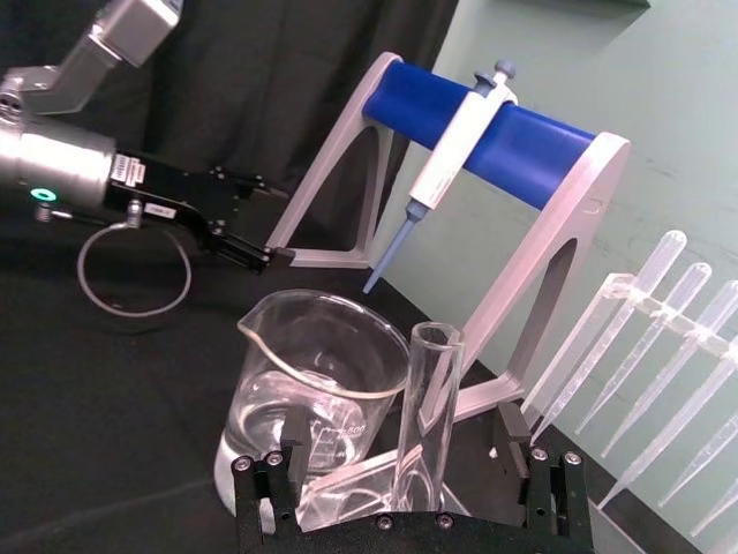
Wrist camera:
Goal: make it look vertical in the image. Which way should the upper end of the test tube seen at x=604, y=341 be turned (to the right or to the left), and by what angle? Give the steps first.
Ends: upper x=682, y=232; lower x=531, y=443
Result: turn it left by 36 deg
